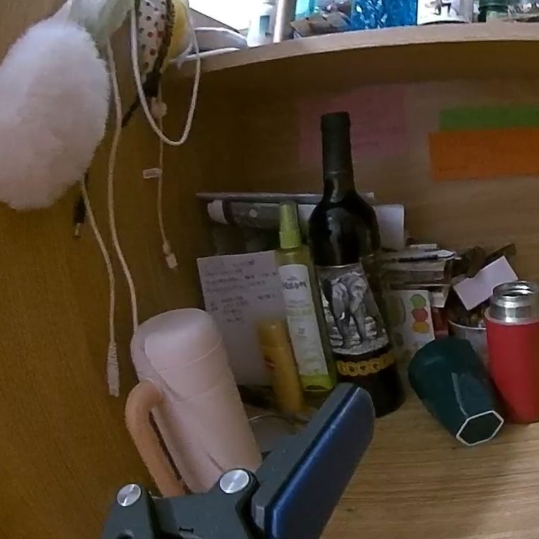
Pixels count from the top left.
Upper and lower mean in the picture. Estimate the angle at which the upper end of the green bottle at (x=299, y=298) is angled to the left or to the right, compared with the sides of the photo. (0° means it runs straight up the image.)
Left by 9°
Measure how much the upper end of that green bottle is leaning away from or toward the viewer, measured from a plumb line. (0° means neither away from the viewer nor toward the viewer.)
Away by 2°
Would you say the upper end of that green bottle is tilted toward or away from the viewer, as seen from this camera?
Toward
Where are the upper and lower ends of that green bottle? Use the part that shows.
(x=288, y=202) and (x=318, y=393)
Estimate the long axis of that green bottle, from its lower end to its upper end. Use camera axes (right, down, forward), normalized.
(-0.14, -0.97, -0.17)
